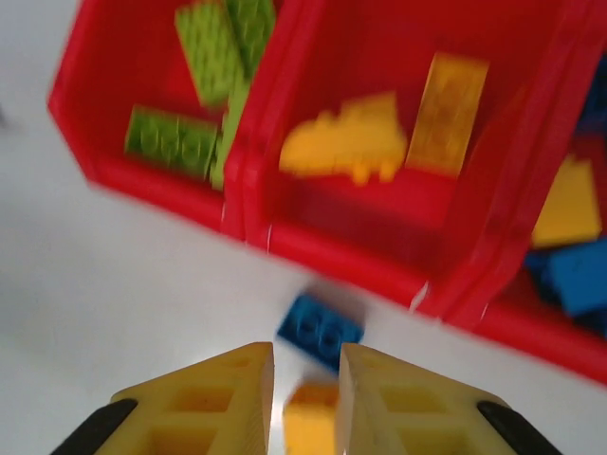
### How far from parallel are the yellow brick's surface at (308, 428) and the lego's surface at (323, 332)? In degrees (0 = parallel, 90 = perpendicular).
5°

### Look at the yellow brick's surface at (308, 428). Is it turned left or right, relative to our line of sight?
left

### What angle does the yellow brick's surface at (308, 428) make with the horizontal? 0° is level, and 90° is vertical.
3°

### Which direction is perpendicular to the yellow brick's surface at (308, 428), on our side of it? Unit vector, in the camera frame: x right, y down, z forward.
x=-0.16, y=0.04, z=-0.99

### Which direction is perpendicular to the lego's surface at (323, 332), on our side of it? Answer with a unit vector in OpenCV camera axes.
x=-0.20, y=-0.02, z=-0.98

